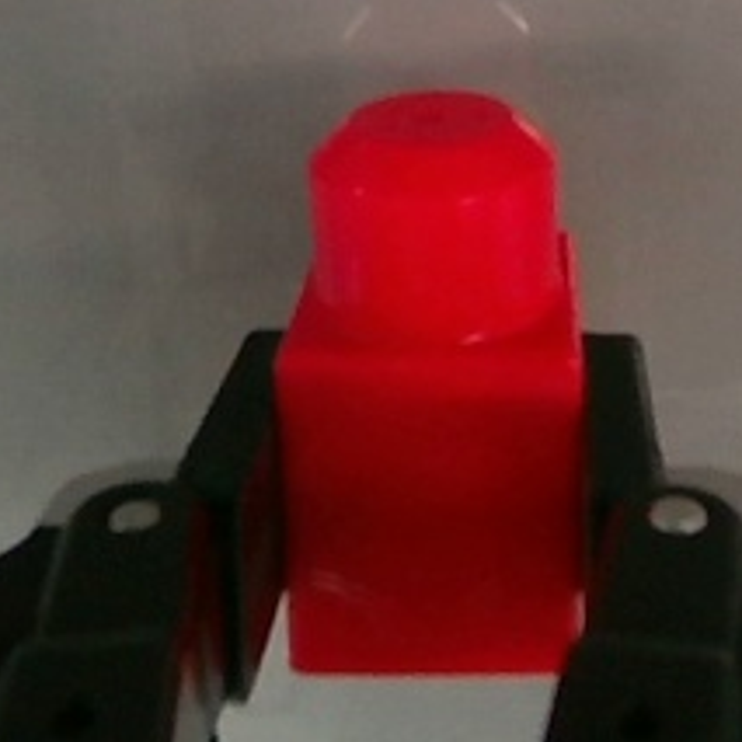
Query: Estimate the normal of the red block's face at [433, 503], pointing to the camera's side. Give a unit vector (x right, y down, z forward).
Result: [-0.13, 0.45, -0.88]
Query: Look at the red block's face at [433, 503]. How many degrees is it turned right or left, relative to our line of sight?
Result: left by 6 degrees
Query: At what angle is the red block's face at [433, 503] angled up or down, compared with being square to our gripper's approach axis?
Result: down by 5 degrees
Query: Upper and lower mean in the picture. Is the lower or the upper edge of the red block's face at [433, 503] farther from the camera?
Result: lower
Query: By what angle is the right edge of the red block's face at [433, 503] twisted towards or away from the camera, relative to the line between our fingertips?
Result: towards by 2 degrees
